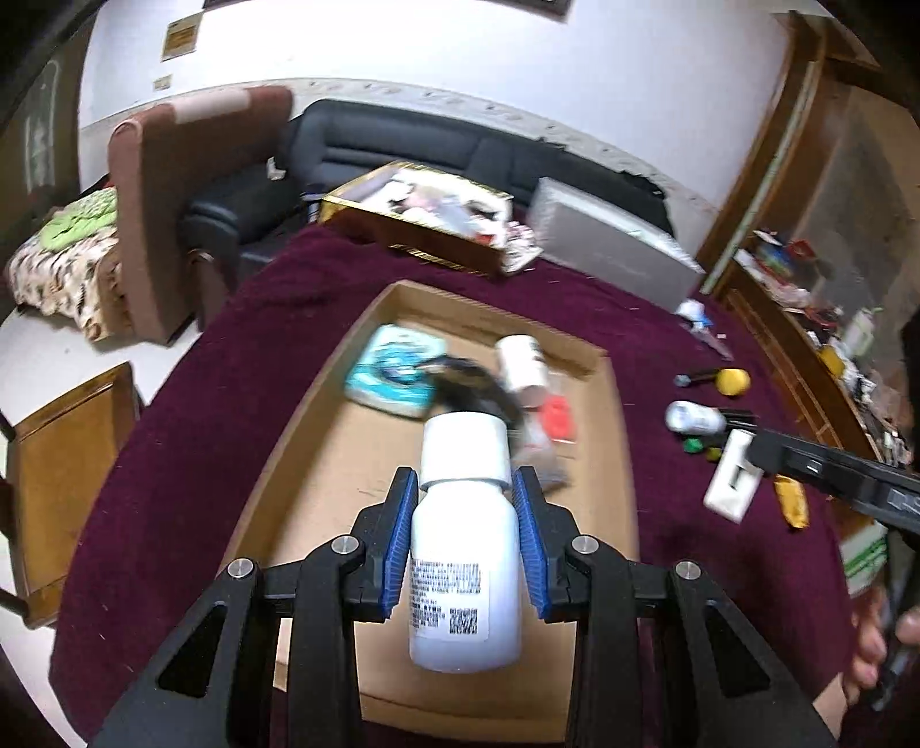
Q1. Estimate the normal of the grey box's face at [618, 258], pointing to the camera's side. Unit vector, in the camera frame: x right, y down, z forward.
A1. (-0.11, 0.69, -0.72)

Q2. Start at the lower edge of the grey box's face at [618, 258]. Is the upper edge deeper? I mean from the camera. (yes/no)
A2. No

